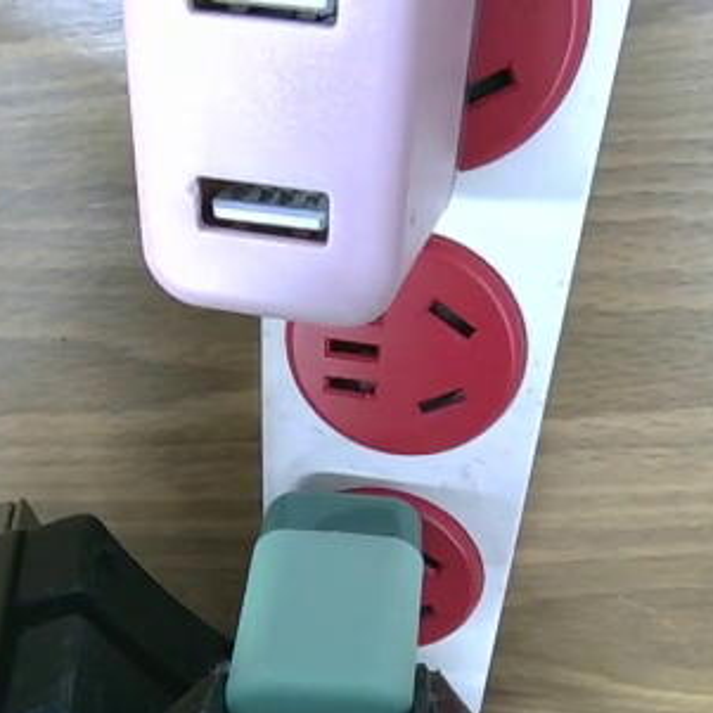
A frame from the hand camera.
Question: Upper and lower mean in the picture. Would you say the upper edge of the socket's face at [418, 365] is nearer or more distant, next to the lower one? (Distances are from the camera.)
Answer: nearer

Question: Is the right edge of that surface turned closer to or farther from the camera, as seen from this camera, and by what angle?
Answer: 8 degrees closer to the camera

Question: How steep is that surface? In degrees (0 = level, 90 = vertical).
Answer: 3 degrees

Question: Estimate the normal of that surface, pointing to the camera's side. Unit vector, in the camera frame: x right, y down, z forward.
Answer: [-0.19, 0.38, -0.91]

